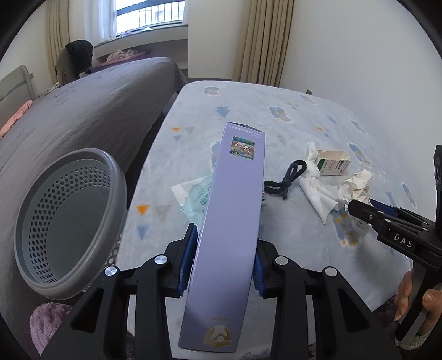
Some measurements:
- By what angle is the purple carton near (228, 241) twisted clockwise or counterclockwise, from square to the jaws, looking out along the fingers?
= clockwise by 14 degrees
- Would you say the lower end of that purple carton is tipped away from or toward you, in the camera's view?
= toward me
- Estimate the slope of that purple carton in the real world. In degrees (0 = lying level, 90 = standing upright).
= 12 degrees
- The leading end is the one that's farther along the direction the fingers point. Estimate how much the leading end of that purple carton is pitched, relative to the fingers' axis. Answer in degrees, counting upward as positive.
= 48
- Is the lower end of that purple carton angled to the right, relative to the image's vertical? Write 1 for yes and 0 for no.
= 0
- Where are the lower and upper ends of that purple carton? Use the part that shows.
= (205, 353) and (245, 124)
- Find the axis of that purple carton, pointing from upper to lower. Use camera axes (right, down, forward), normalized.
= x=-0.18, y=0.86, z=-0.48
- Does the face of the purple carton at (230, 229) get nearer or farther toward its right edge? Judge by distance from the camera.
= farther
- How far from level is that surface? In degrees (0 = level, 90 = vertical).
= 15 degrees
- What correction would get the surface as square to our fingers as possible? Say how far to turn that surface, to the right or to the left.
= turn it to the left by 12 degrees
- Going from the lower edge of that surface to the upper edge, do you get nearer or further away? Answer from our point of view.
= further away
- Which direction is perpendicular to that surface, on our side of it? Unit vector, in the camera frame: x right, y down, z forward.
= x=0.17, y=-0.45, z=-0.88
